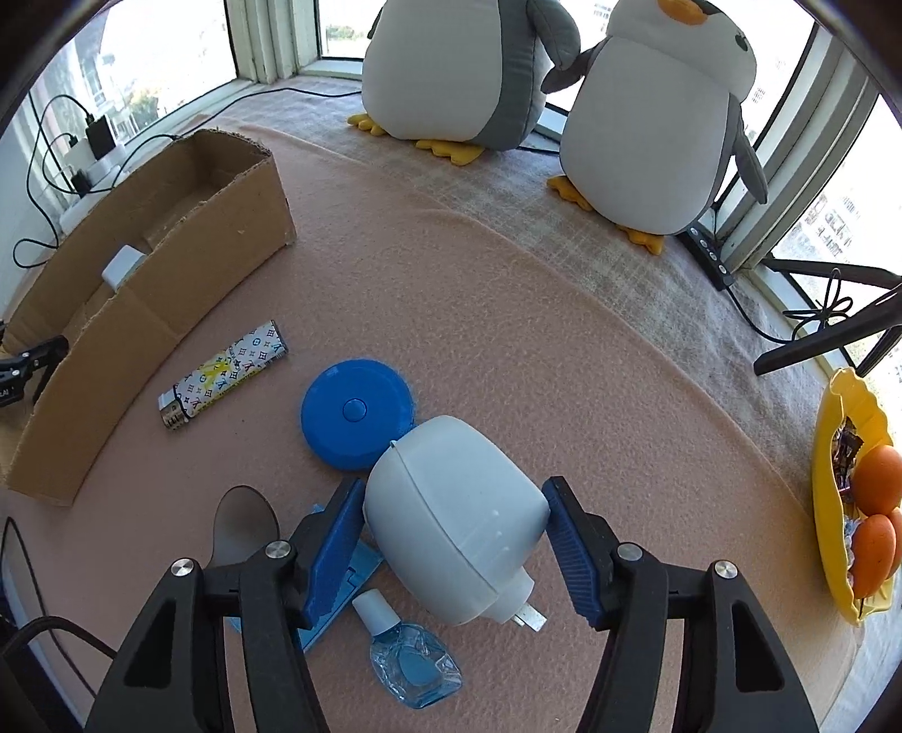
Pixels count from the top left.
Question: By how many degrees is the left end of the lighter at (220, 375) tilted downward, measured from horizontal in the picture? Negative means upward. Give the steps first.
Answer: Ends: left (162, 420); right (280, 333)
Result: 36

